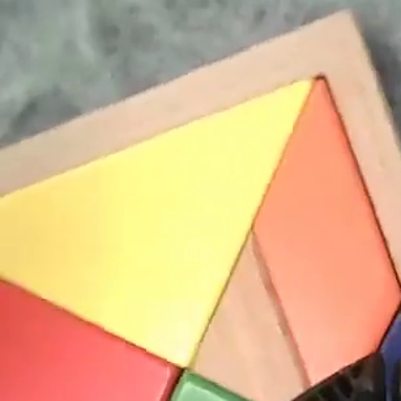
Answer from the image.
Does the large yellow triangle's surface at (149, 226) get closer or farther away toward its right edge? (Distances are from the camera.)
closer
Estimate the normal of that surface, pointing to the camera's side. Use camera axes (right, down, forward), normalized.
(-0.42, -0.01, -0.91)
